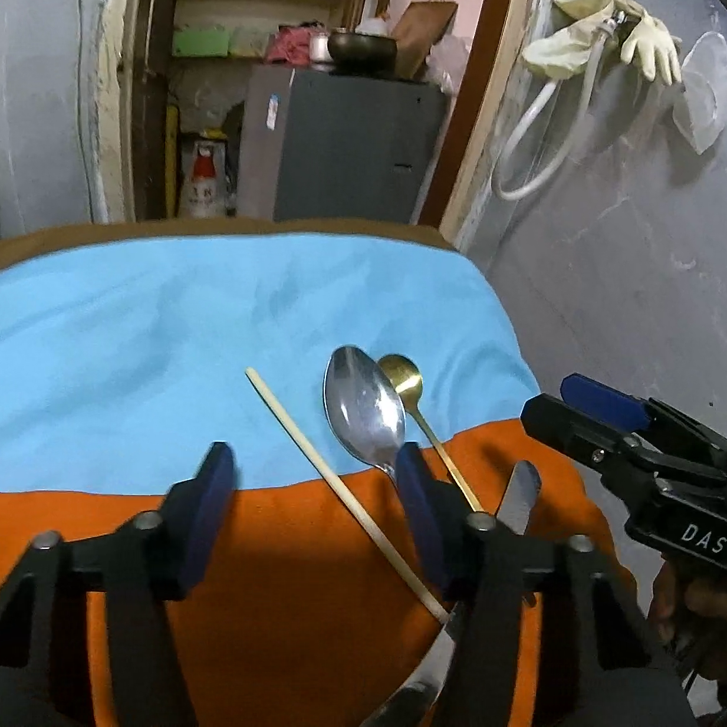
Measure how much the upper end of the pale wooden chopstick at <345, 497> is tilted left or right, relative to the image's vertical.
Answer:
left by 38°
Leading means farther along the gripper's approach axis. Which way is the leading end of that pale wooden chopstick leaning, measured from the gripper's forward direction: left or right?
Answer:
left
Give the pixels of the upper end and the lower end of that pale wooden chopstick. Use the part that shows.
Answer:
<248, 367> and <448, 620>
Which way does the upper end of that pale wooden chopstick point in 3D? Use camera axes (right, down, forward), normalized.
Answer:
(-0.64, -0.70, 0.32)
